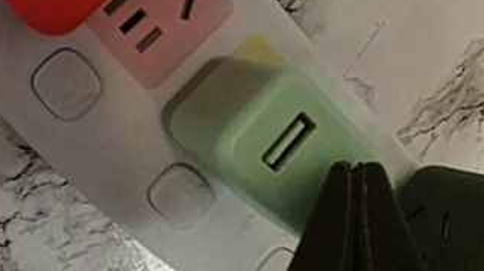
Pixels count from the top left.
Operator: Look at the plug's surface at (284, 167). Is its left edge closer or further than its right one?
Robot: closer
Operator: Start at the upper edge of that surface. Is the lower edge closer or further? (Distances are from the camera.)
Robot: further
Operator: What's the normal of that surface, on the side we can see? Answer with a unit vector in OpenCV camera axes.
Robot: (0.38, 0.22, -0.90)
